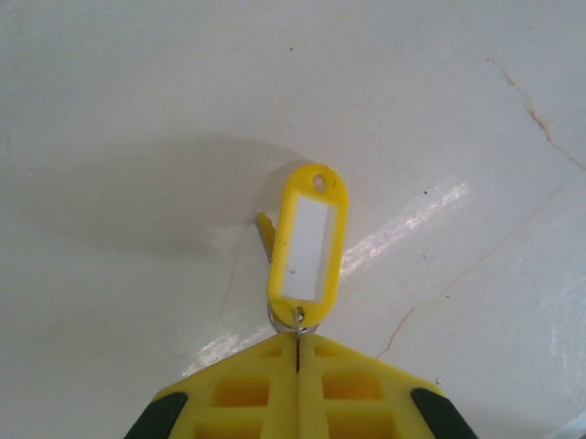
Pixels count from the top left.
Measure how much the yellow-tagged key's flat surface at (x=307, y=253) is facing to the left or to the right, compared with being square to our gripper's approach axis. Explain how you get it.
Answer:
Normal (right, down, forward): [0.27, -0.03, -0.96]
Fingers: [0.01, -0.43, 0.90]
Result: right by 19°
